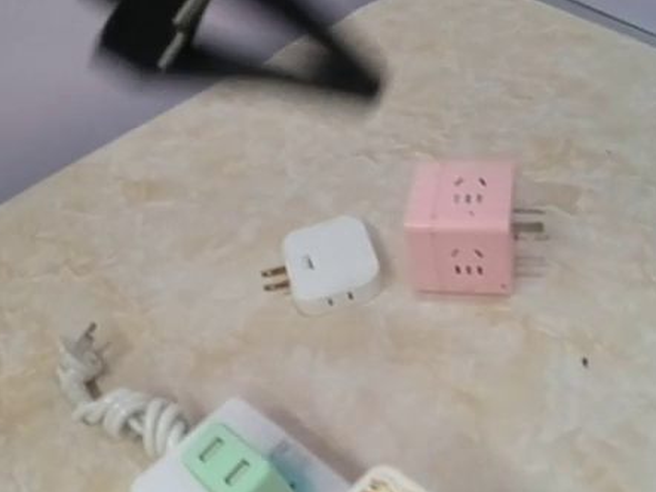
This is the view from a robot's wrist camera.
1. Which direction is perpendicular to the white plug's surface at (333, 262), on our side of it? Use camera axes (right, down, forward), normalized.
x=-0.22, y=-0.68, z=-0.70
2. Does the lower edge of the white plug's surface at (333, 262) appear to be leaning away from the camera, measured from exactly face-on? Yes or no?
no
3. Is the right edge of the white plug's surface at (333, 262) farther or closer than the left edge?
closer
